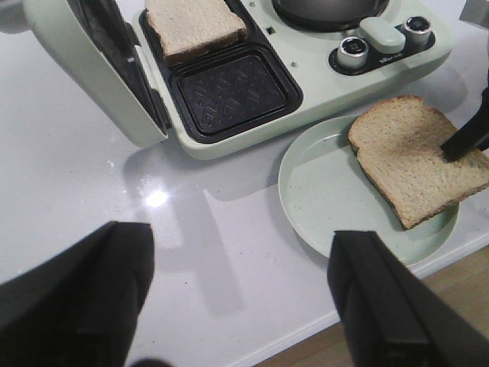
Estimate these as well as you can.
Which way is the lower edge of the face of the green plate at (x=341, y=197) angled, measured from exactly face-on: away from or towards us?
towards
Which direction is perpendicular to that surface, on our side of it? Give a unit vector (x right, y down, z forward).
[-0.09, -0.47, -0.88]
